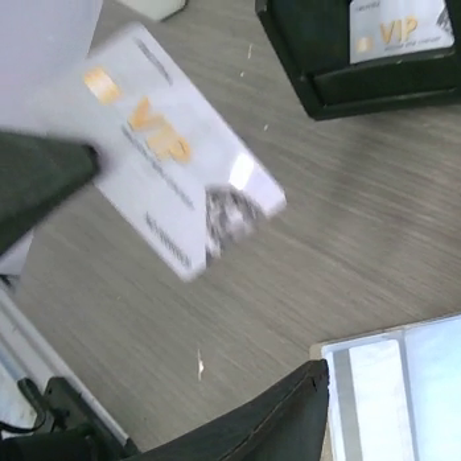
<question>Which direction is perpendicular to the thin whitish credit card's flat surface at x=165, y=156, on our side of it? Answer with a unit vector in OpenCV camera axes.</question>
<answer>[-0.29, -0.02, -0.96]</answer>
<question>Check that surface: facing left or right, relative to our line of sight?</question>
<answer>left</answer>
